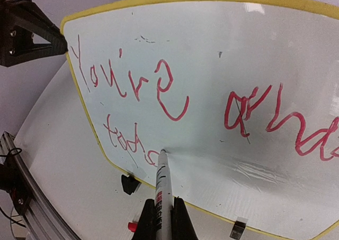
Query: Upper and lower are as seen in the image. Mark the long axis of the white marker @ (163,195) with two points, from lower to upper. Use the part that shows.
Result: (164,239) and (163,150)
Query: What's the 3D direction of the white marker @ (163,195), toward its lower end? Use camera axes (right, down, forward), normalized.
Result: [0.04, 0.26, -0.96]
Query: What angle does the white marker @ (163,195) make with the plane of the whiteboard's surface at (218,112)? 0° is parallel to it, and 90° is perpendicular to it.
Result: 49 degrees
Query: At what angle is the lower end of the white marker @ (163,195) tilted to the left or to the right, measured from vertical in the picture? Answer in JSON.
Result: {"direction": "right", "degrees": 1}
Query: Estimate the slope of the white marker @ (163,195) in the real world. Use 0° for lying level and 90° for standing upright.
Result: 43 degrees
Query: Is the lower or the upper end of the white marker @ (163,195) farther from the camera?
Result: The upper end
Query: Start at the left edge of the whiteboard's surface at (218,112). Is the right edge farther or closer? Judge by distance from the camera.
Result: Closer
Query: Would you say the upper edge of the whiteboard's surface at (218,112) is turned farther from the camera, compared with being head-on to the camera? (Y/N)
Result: N
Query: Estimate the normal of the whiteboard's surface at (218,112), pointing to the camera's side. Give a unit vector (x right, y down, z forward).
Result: [-0.52, 0.56, -0.64]
